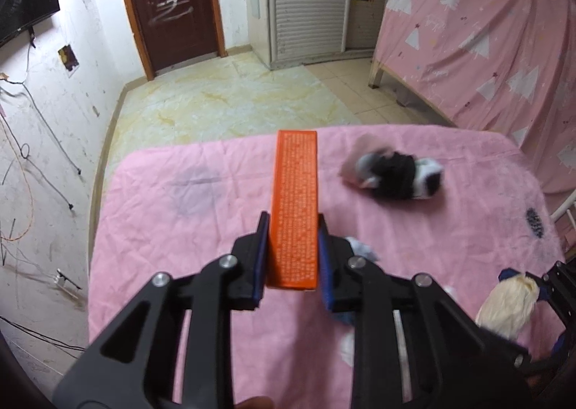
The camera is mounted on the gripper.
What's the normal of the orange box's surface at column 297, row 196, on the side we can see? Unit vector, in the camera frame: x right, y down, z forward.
(-0.02, -0.38, -0.93)
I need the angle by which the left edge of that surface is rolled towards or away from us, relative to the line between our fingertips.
1 degree away from us
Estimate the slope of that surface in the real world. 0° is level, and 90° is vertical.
6 degrees
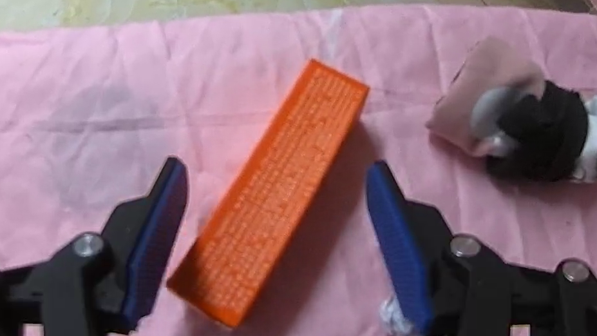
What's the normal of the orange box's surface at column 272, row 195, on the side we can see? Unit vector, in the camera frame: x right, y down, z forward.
(0.10, -0.33, -0.94)
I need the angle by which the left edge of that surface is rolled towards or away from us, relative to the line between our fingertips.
2 degrees towards us
